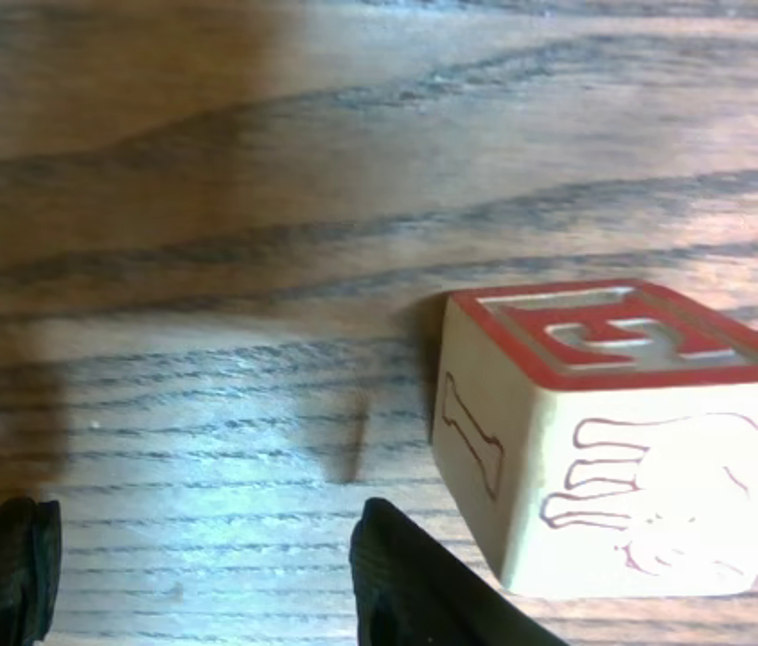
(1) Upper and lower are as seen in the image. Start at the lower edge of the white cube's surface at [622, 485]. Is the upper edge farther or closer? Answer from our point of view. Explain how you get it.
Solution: Normal (right, down, forward): x=0.23, y=0.38, z=-0.90
Result: Closer.
